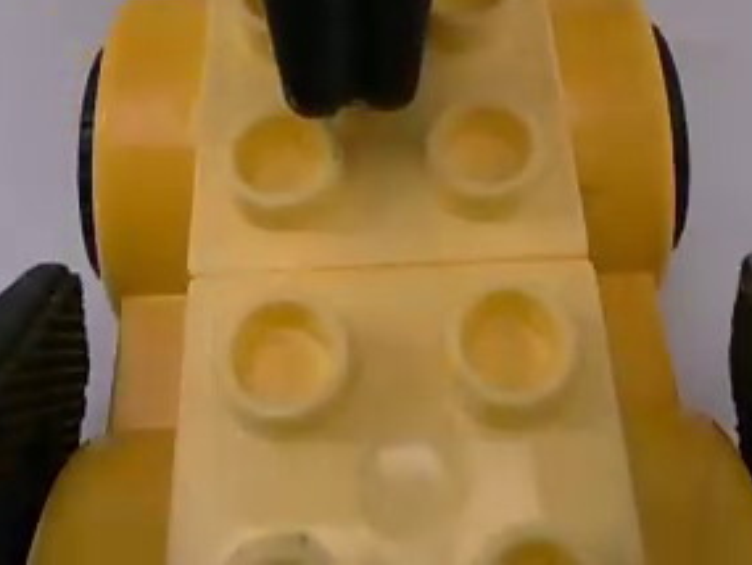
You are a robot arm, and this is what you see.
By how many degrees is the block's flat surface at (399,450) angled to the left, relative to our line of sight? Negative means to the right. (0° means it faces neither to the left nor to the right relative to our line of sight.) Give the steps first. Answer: Normal (right, down, forward): (-0.03, -0.29, -0.96)
Result: 1
